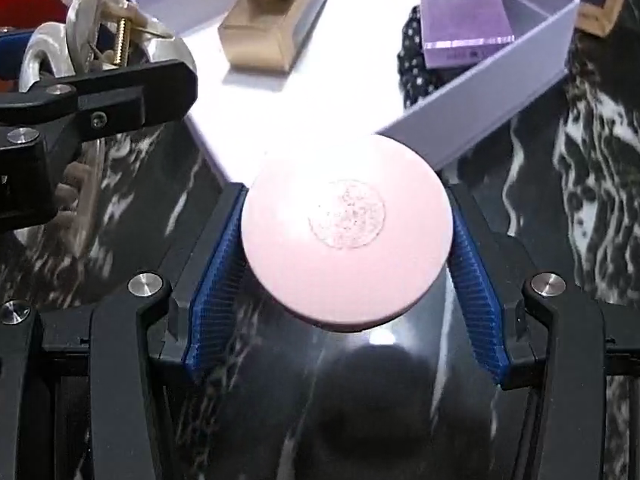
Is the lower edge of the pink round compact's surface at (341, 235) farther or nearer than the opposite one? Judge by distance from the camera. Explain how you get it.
Normal (right, down, forward): x=-0.05, y=-0.32, z=-0.95
Result: Nearer.

